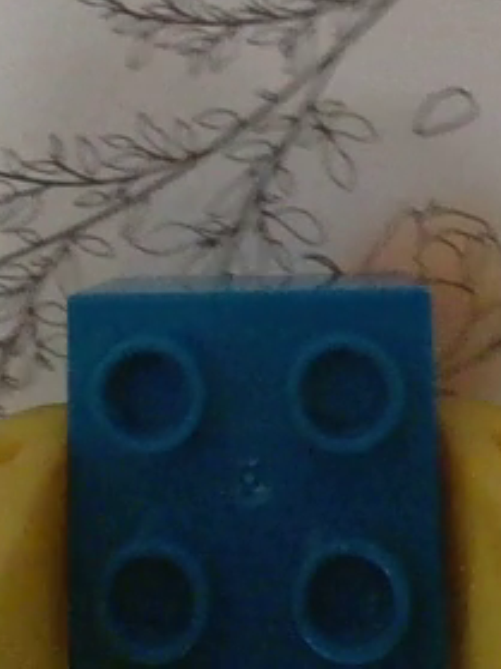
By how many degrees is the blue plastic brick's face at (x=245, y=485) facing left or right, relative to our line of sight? 4° left
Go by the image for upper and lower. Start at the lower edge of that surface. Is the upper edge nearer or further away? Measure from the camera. Nearer
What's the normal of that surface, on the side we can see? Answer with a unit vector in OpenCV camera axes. [-0.06, 0.15, -0.99]
